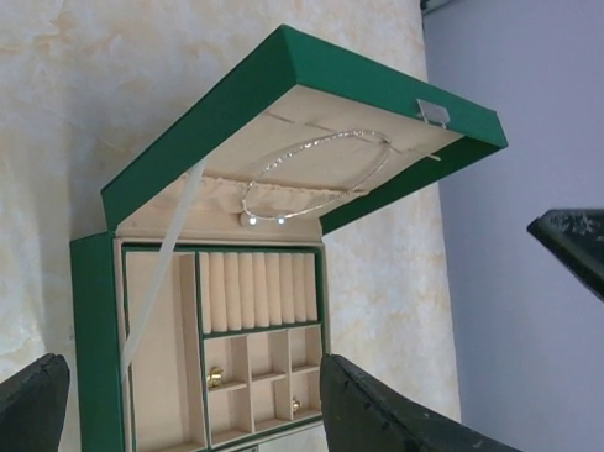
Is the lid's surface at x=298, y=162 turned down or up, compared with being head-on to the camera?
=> Down.
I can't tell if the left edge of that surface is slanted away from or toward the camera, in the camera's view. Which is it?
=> Toward the camera.
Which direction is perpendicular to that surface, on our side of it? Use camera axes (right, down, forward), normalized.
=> (0.26, 0.92, -0.28)
